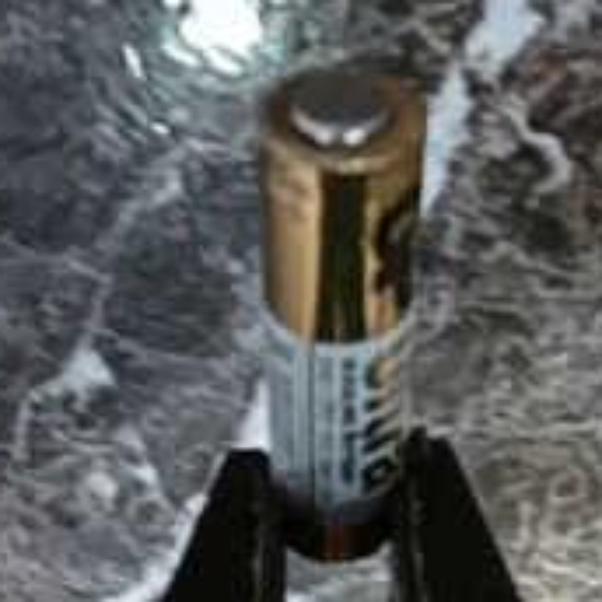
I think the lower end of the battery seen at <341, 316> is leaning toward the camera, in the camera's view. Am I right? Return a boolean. false
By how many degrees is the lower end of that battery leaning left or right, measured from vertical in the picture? left by 3°
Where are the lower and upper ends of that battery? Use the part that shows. <329, 561> and <351, 71>
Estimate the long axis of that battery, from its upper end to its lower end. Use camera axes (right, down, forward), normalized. x=-0.02, y=0.75, z=0.66
